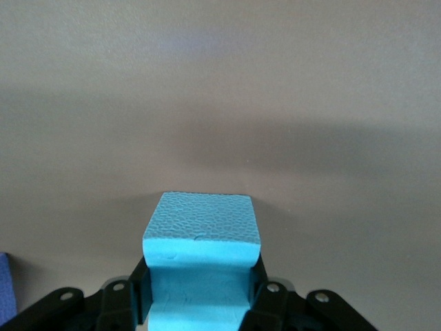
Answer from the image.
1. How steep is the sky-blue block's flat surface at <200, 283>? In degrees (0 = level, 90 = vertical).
4°
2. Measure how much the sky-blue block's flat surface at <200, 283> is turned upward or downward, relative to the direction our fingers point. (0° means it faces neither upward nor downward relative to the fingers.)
6° downward
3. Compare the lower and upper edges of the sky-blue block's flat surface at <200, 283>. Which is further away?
The lower edge
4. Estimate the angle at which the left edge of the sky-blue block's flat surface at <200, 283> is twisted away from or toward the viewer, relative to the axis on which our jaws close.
0°
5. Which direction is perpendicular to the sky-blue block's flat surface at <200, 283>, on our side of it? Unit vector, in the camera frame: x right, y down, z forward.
x=0.00, y=0.22, z=-0.98
